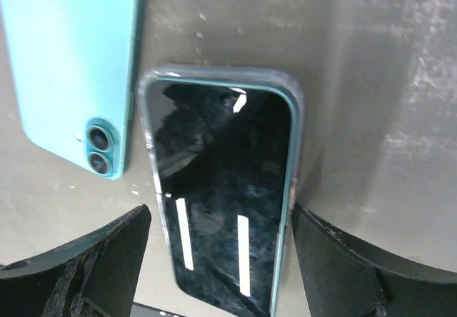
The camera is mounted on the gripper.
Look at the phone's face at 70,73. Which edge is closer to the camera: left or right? the right edge
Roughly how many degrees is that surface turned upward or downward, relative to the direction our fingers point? upward by 18°
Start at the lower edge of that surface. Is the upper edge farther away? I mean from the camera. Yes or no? no
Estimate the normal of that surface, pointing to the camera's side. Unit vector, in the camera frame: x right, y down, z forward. [-0.30, 0.46, -0.84]
